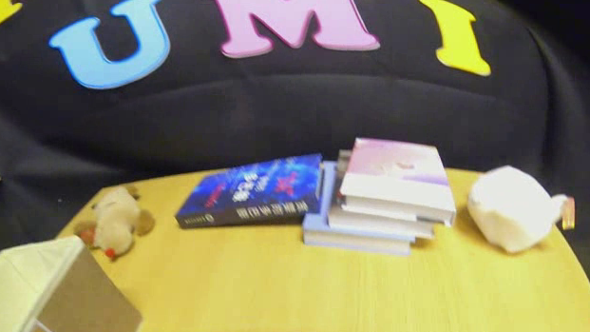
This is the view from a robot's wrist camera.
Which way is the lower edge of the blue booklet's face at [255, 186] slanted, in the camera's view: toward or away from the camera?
Toward the camera.
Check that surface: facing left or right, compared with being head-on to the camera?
Left.
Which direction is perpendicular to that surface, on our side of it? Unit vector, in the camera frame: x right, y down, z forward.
(-0.27, -0.88, -0.39)
